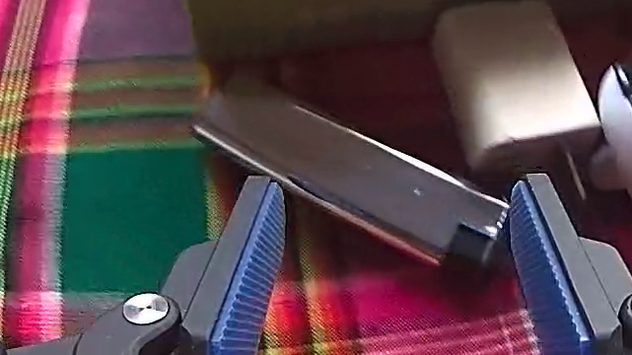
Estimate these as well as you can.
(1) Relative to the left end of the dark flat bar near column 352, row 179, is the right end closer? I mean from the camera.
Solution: Yep.
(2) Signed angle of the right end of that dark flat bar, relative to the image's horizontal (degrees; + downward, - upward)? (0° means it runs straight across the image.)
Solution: 27
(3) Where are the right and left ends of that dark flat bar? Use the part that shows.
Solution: column 502, row 251 and column 205, row 99
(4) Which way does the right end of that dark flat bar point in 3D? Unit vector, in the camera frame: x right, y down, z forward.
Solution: x=0.87, y=0.46, z=-0.18
